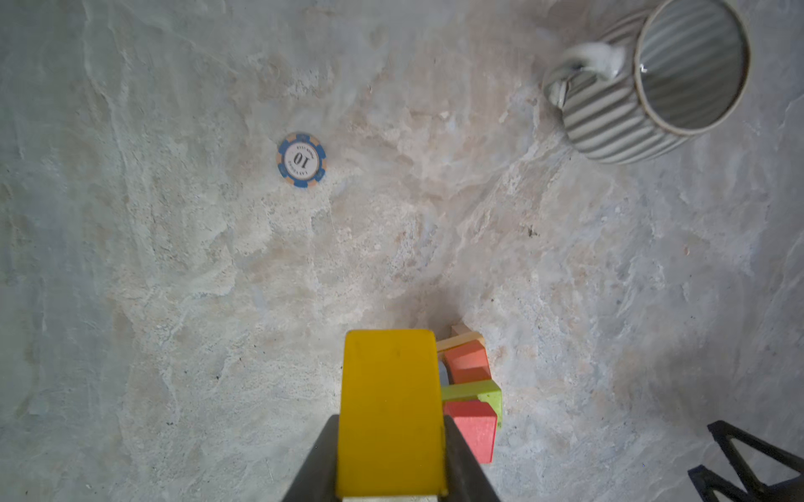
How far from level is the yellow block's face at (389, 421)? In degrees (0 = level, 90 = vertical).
40°
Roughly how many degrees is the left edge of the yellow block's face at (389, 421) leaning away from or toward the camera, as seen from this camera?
0°
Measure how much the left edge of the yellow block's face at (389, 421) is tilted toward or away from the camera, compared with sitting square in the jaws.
0°
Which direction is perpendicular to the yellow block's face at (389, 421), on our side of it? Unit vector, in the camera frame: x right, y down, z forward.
x=0.04, y=-0.56, z=-0.83
